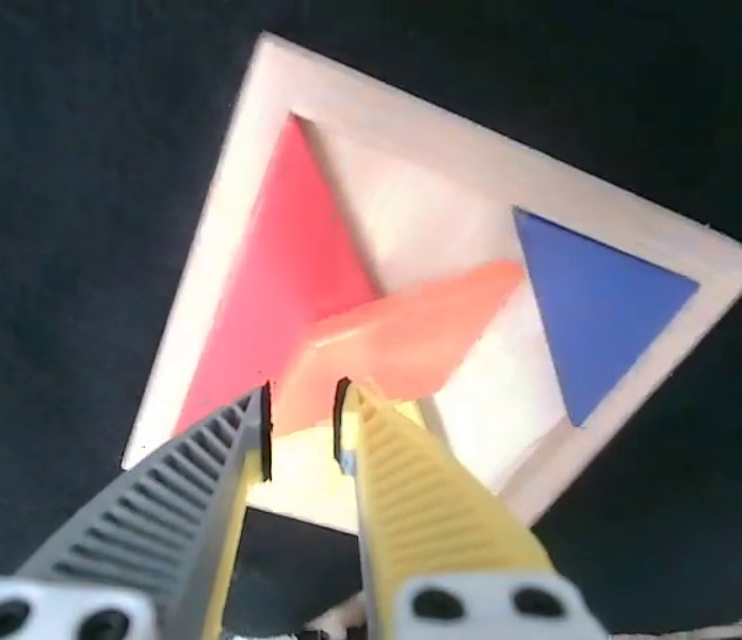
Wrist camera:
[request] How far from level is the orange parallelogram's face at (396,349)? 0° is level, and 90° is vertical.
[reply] 4°
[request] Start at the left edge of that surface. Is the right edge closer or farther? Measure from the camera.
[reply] farther
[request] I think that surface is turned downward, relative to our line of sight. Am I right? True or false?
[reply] true
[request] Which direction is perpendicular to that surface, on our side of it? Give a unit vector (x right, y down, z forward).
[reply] x=0.11, y=0.62, z=-0.78
